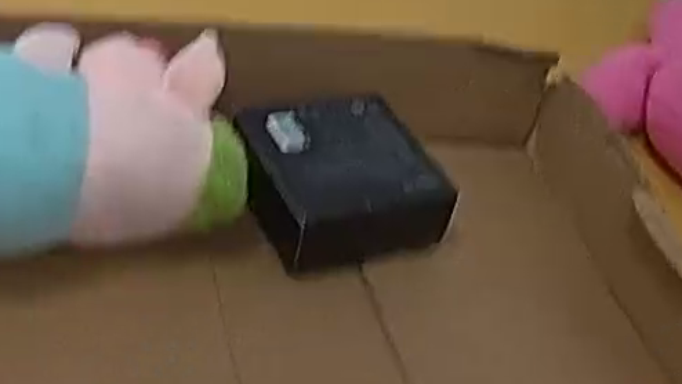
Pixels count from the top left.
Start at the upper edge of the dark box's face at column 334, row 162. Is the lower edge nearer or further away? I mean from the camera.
Nearer.

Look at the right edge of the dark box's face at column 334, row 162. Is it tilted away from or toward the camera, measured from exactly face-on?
Away.

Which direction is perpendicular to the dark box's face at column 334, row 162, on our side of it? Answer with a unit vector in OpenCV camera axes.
(0.21, -0.75, -0.63)

